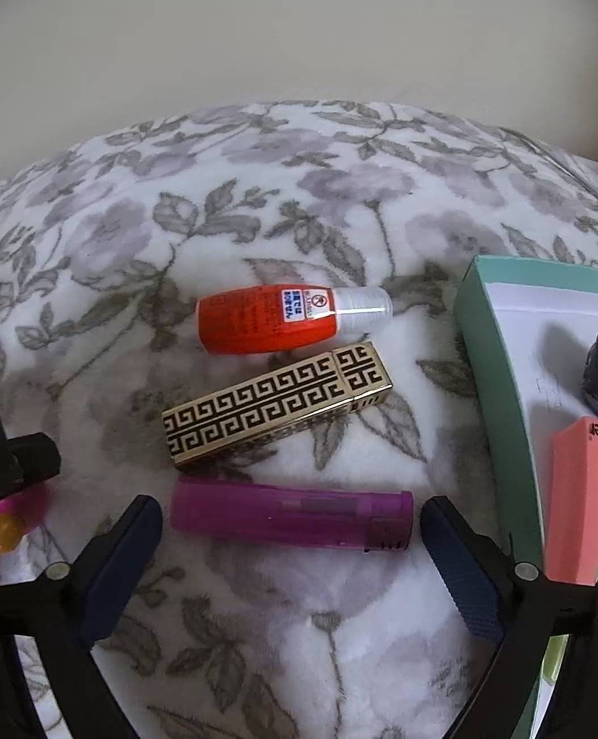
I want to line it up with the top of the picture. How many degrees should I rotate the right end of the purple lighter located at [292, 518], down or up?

turn it 4° up

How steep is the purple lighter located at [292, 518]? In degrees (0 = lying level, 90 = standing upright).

1°

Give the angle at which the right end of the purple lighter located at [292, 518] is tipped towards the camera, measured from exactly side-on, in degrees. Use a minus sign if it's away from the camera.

5

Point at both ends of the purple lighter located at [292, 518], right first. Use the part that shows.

[414, 523] and [171, 504]

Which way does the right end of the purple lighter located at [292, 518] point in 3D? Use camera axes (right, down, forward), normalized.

[1.00, 0.04, -0.08]

